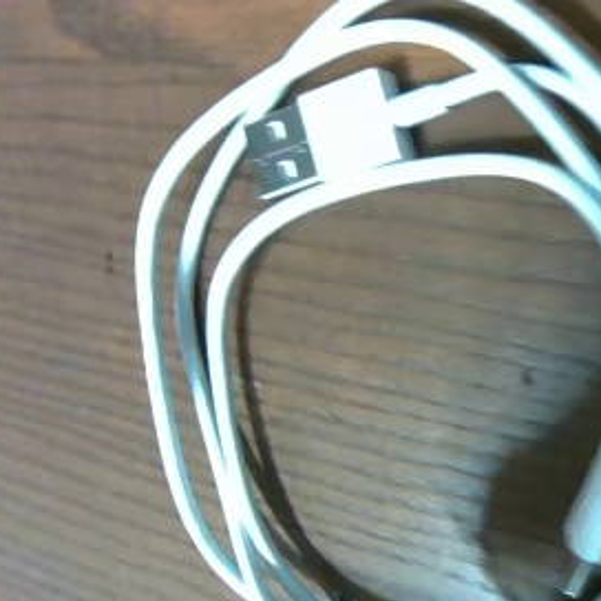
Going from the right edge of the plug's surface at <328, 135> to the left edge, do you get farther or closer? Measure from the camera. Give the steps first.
Normal (right, down, forward): [-0.66, 0.13, -0.74]
Result: farther
